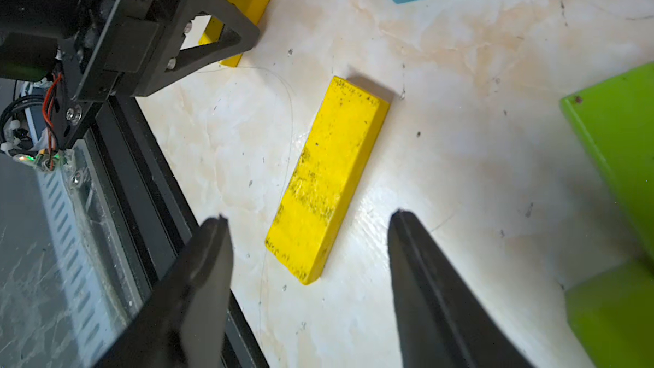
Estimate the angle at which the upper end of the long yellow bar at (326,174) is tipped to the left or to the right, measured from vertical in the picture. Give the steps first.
Ends: upper (359,85); lower (289,276)
Result: 20 deg to the right
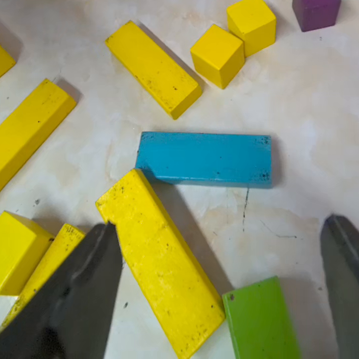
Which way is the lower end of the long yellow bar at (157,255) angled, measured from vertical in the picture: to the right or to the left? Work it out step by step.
Ends: lower (203,343); upper (116,181)
Result: to the right
